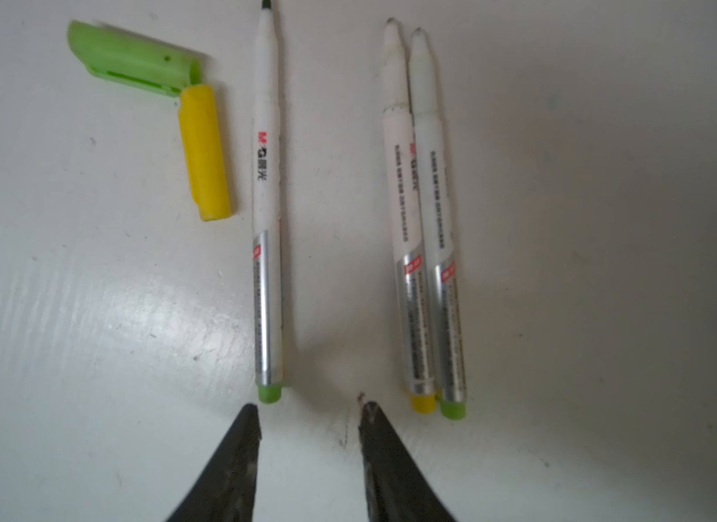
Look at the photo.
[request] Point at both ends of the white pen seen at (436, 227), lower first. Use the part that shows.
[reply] (453, 419) and (418, 28)
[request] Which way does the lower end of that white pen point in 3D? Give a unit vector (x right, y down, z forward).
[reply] (0.11, 0.99, 0.10)
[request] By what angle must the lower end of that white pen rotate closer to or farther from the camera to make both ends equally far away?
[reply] turn it 2° closer to the camera
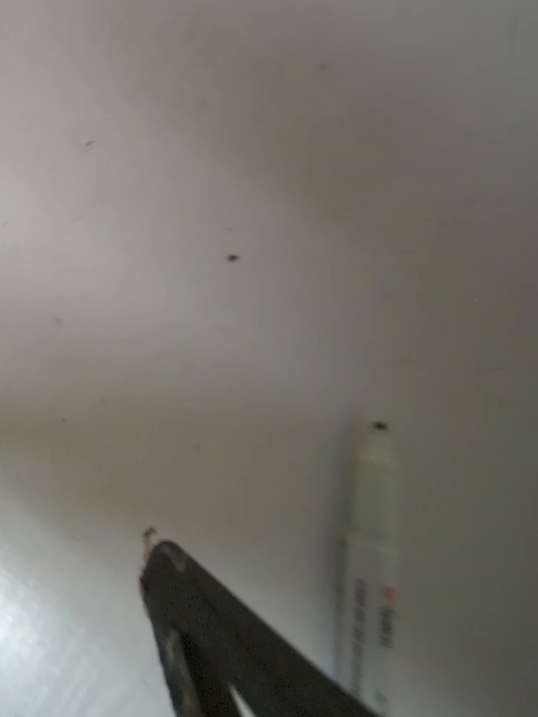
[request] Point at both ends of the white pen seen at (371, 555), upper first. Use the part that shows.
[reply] (380, 422) and (362, 705)
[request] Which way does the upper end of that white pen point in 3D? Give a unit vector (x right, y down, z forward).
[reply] (0.08, -1.00, -0.01)
